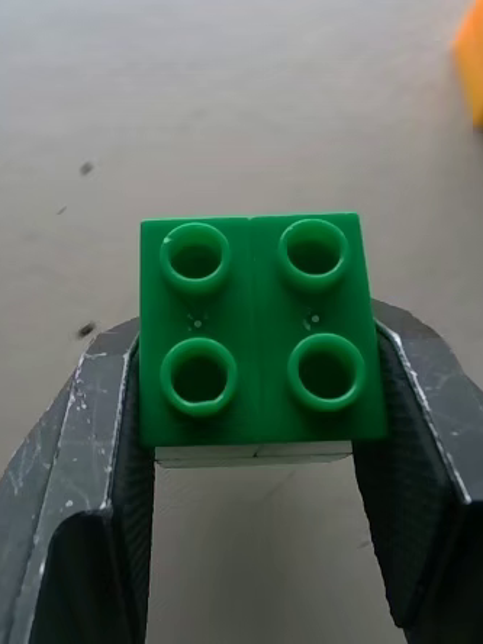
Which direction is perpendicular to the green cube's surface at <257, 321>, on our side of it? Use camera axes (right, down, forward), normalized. [0.02, -0.24, -0.97]
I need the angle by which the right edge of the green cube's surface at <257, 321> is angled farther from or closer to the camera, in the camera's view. 3° farther from the camera
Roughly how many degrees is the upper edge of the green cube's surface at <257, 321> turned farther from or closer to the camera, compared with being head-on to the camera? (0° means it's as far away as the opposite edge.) 14° farther from the camera
